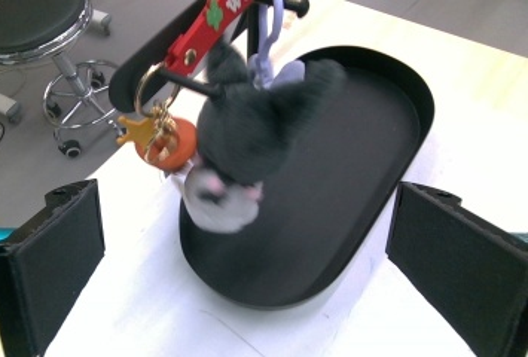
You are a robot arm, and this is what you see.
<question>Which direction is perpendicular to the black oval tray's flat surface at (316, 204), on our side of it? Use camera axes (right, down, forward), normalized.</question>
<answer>[0.02, -0.47, -0.88]</answer>
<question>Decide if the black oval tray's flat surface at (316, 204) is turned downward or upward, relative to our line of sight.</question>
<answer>Up</answer>
